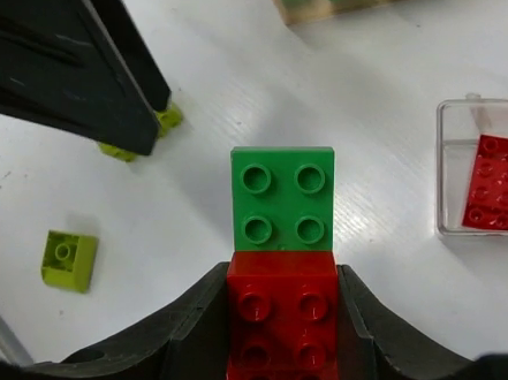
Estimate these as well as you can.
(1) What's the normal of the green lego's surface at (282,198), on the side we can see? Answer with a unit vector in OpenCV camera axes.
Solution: [-0.09, 0.14, -0.99]
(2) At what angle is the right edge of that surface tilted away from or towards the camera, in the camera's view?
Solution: towards the camera by 2°
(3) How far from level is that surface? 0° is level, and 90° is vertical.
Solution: 23°
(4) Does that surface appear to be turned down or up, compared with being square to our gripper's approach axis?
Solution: up
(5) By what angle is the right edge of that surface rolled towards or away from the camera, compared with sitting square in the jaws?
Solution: away from the camera by 1°
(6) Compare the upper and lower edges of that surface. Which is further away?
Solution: the lower edge
